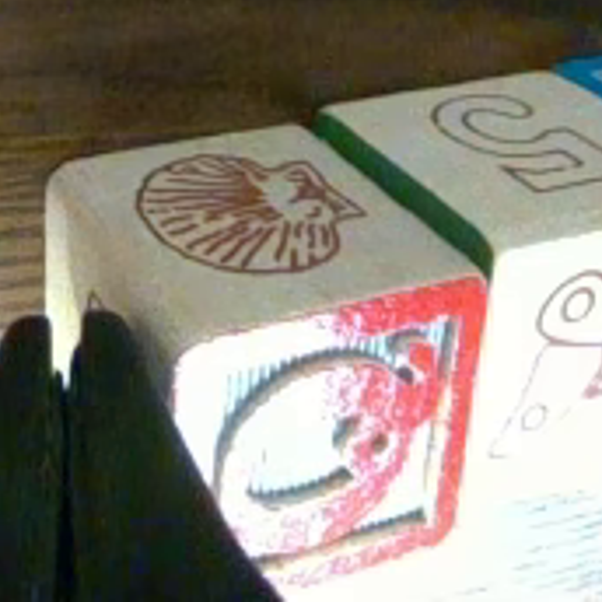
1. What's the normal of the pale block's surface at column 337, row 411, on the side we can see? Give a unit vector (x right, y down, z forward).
[0.49, 0.52, -0.71]
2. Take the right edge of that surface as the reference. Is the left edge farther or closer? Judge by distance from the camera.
Closer.
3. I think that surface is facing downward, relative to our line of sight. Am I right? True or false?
True.
